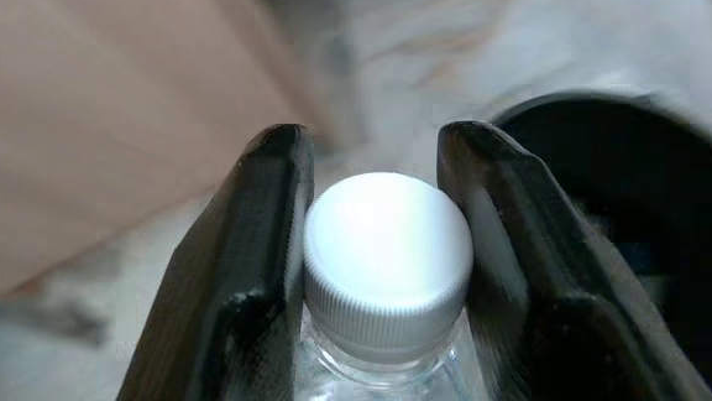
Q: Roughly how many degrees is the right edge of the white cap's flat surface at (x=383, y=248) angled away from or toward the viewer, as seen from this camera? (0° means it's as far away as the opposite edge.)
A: 5° away from the viewer
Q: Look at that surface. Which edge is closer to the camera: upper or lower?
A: the lower edge
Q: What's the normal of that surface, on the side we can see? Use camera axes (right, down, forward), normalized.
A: [0.04, -0.68, -0.73]
